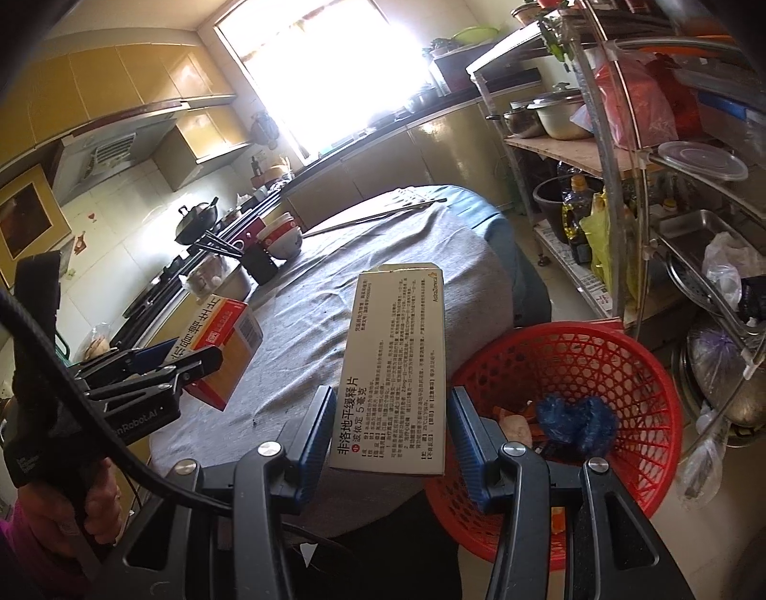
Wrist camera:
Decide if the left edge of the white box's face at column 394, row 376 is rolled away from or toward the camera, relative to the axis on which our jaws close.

Away from the camera

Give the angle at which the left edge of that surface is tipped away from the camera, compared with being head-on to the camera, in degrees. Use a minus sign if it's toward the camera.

10

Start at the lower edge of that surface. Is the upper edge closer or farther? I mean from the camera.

Farther

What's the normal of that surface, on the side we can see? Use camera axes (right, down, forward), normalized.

x=-0.18, y=-0.62, z=-0.76

